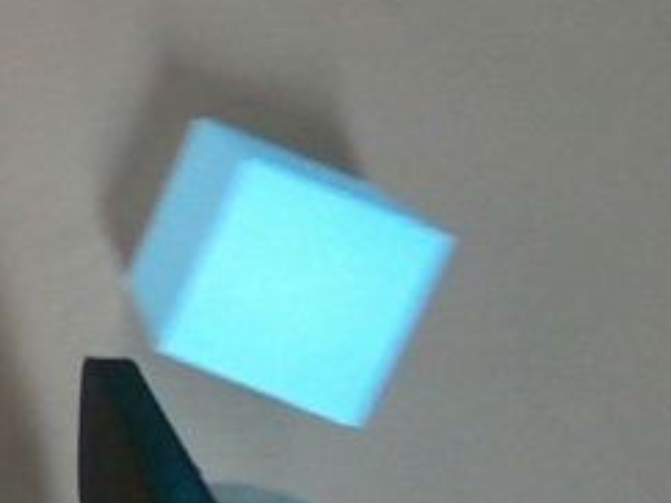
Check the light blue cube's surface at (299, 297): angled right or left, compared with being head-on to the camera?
right
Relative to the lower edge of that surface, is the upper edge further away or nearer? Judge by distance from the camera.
nearer
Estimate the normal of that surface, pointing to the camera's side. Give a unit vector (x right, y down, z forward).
[0.30, 0.29, -0.91]
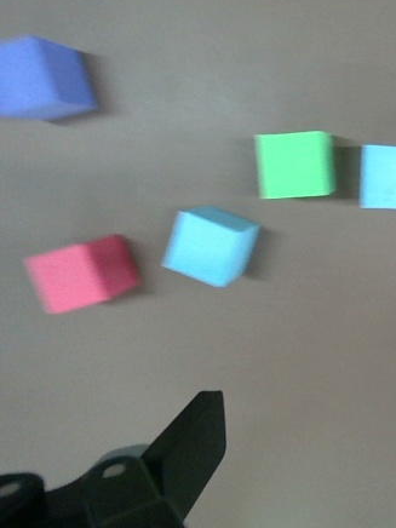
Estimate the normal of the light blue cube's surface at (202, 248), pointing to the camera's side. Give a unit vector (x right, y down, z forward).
[-0.36, 0.22, -0.90]
